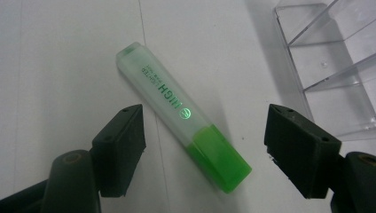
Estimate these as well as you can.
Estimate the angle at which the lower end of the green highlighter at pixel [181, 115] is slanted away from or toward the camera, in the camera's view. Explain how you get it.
Ends: lower [239, 184]; upper [124, 48]
Axis, upper to lower (right, down, forward): (0.65, 0.75, -0.14)
Result: 8° toward the camera

